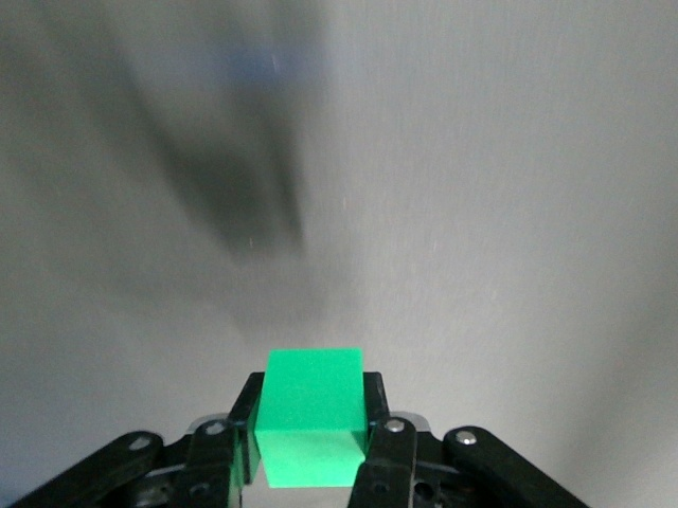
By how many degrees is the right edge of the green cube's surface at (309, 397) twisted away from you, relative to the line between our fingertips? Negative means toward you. 1
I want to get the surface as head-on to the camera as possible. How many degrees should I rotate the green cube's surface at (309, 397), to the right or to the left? Turn it right by 4 degrees.
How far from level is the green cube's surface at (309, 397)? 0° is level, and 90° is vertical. 89 degrees.
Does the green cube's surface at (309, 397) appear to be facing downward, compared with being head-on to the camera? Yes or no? No.
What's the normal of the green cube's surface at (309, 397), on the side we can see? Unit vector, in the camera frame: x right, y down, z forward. [-0.01, -0.81, -0.58]
